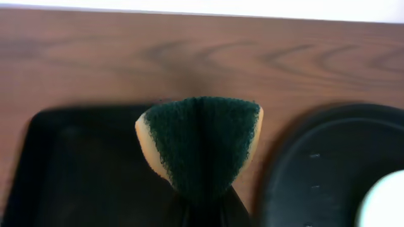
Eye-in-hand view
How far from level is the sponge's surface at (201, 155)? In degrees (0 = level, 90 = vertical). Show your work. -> Normal (right, down, forward): (-0.03, -0.27, -0.96)
Up: (0.08, -0.42, -0.91)
Result: 11°.
